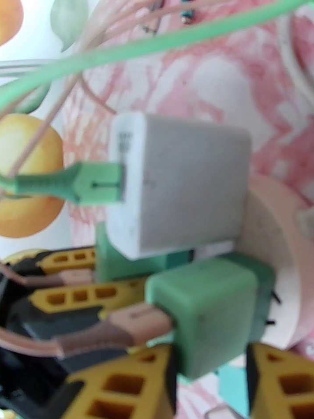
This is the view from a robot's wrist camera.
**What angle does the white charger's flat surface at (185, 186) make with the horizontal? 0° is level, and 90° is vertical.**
86°

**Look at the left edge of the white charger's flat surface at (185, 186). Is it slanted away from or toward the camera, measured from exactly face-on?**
toward

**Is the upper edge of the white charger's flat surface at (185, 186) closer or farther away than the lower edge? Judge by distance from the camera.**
closer

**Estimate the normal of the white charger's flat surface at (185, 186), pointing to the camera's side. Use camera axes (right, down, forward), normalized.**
(0.43, 0.27, -0.86)

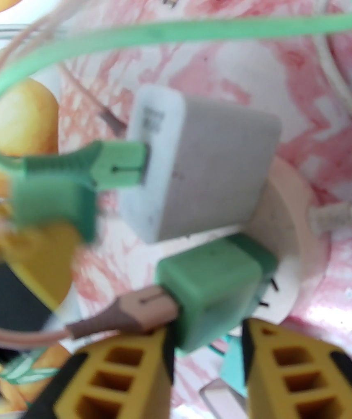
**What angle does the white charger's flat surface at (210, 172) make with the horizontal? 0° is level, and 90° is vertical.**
88°

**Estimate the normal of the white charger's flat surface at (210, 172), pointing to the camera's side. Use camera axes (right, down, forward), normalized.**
(0.53, 0.51, -0.68)

